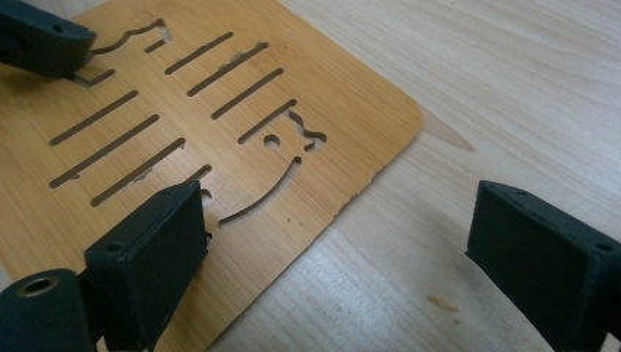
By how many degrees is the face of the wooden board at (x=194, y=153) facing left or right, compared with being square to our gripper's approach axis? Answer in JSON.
{"direction": "right", "degrees": 2}
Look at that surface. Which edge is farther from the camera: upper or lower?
Upper.
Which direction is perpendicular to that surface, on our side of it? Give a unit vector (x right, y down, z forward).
x=0.04, y=-0.41, z=-0.91
